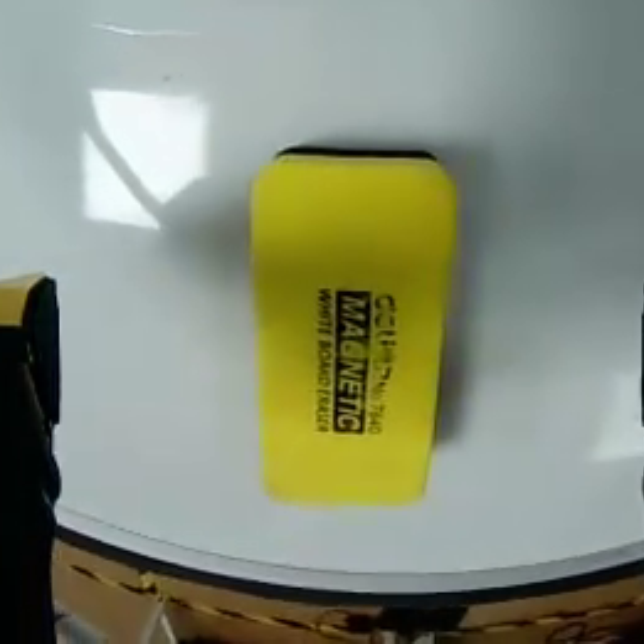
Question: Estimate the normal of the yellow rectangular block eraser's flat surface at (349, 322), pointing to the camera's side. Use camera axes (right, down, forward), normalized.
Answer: (-0.11, 0.42, -0.90)

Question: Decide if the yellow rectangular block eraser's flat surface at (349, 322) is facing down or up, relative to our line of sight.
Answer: Down.

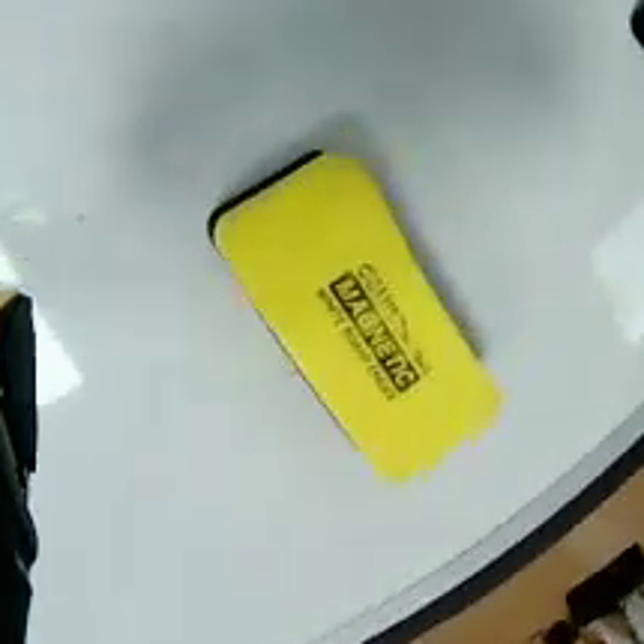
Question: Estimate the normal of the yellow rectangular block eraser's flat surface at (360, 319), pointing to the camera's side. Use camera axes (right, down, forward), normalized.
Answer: (0.26, 0.27, -0.93)

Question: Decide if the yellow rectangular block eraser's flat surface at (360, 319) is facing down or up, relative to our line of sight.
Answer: Down.

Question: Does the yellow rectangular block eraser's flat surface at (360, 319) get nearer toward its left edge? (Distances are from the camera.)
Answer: Yes.

